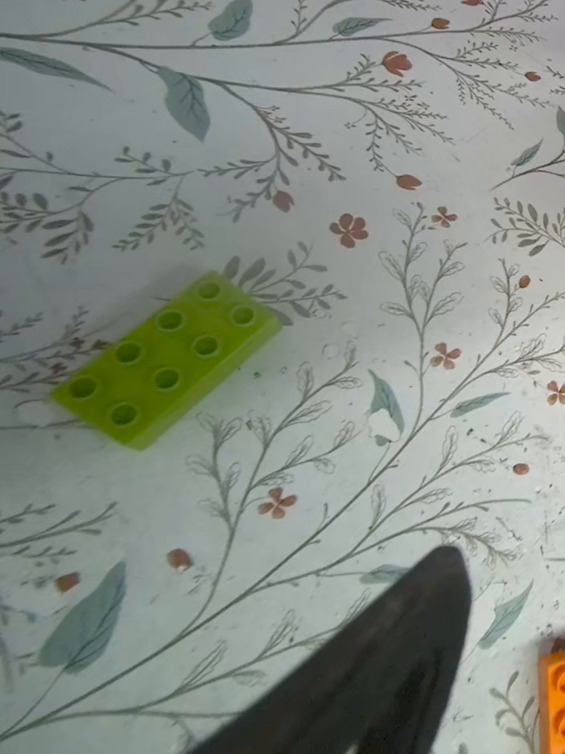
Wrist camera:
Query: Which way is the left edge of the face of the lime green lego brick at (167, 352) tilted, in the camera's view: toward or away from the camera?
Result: away
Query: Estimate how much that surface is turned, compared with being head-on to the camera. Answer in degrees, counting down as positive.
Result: -15
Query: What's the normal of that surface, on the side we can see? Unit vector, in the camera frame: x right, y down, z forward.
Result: x=-0.21, y=-0.20, z=-0.96
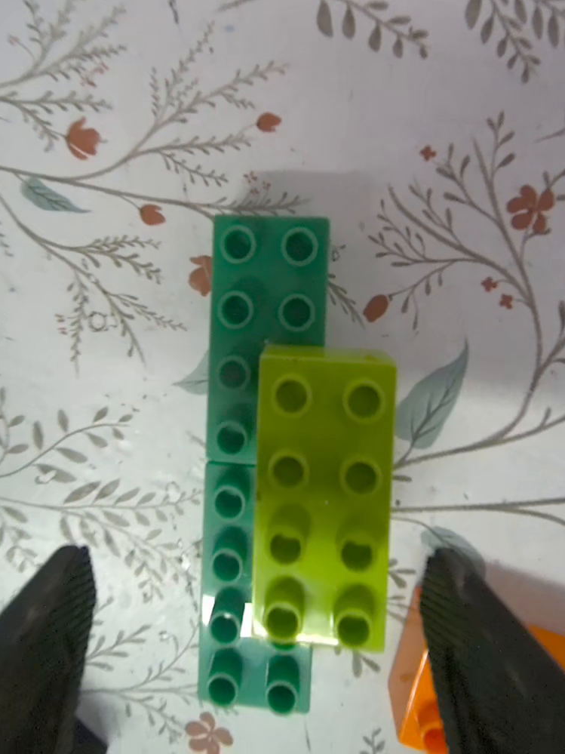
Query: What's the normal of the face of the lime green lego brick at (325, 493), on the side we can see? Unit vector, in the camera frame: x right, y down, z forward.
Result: x=-0.06, y=0.17, z=-0.98
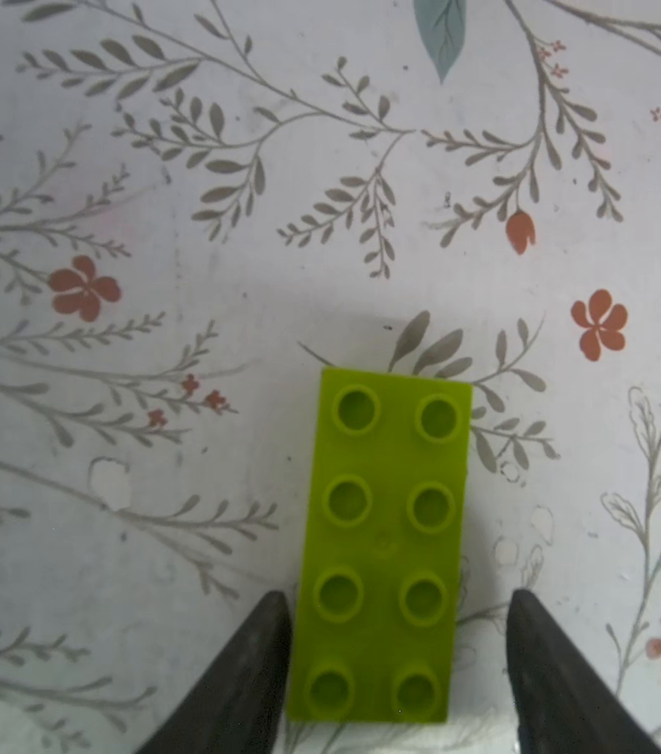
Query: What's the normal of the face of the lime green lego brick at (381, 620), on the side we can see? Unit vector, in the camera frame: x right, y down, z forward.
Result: x=-0.07, y=-0.01, z=-1.00
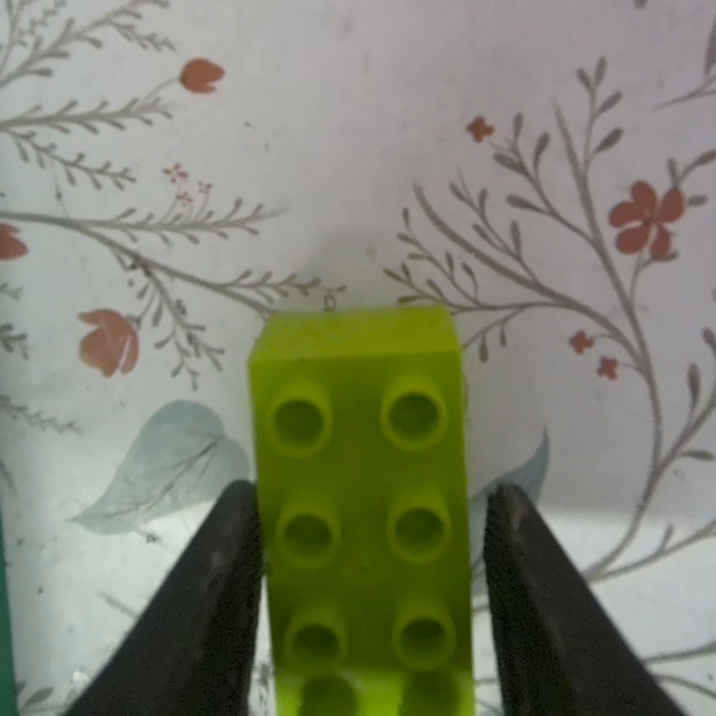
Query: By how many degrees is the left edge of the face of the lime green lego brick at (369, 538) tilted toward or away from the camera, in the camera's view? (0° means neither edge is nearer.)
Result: 0 deg
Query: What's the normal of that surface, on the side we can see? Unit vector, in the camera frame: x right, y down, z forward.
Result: x=-0.02, y=0.33, z=-0.94
